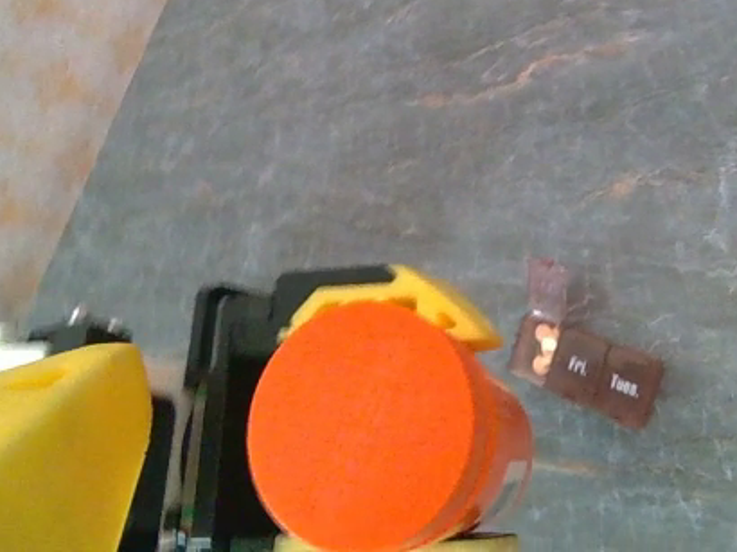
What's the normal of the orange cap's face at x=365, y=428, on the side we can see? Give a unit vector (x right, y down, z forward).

x=-0.20, y=-0.28, z=-0.94

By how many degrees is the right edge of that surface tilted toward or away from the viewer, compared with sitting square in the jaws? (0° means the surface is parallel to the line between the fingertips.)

5° toward the viewer

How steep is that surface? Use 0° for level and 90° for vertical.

23°

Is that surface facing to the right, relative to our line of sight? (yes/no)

No

